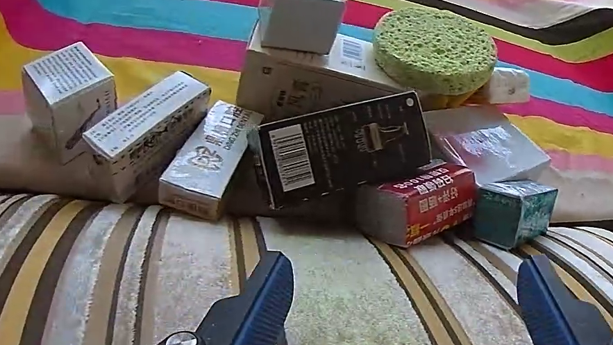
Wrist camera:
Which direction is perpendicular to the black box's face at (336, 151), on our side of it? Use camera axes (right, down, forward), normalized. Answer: x=0.27, y=0.02, z=-0.96
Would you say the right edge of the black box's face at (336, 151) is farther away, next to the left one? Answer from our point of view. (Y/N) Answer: Y
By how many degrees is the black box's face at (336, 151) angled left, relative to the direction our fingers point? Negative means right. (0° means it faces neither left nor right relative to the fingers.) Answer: -29
